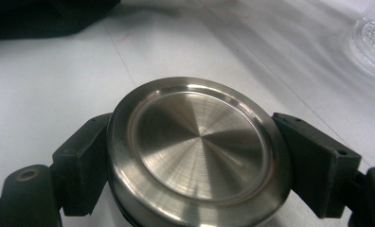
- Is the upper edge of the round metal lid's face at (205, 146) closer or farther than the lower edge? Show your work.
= Normal (right, down, forward): [0.11, -0.56, -0.82]
Result: Farther
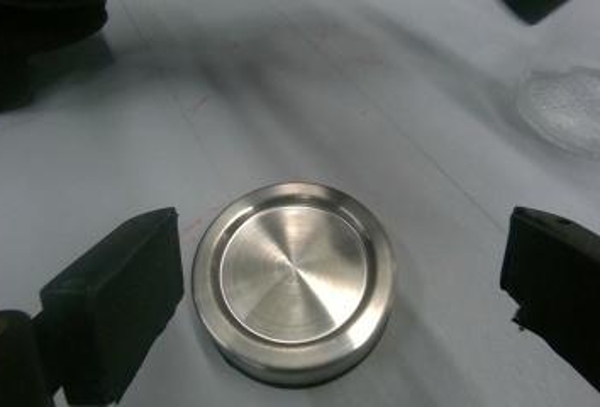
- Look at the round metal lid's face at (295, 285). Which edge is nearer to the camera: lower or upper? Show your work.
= Normal (right, down, forward): [-0.07, -0.54, -0.84]
Result: Lower
